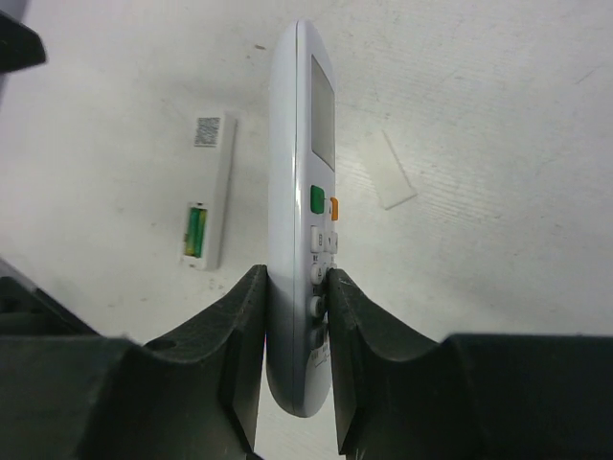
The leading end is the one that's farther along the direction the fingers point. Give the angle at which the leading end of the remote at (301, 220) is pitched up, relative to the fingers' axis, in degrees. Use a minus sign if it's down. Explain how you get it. Ends: upper (306, 20); lower (296, 416)
Axis, lower to upper (right, down, forward): (0.02, -0.99, 0.10)
Fingers: (0.00, -0.76, 0.64)
Result: 34
